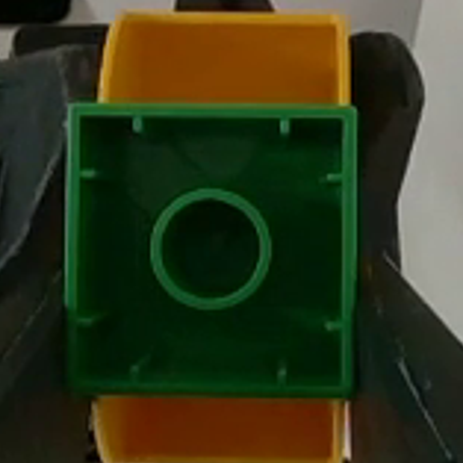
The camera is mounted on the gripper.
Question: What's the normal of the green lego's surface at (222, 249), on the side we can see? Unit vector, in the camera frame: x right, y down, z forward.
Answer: [-0.08, -0.01, -1.00]

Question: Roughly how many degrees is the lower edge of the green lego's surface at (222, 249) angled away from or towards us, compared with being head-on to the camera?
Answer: 0°

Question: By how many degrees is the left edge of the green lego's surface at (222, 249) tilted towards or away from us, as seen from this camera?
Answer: away by 5°

